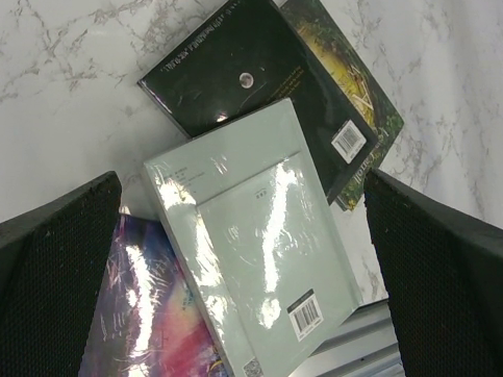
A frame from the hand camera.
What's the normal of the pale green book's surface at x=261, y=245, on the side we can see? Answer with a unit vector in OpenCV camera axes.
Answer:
[0.54, 0.00, -0.84]
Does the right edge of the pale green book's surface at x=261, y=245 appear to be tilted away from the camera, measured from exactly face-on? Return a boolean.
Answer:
true
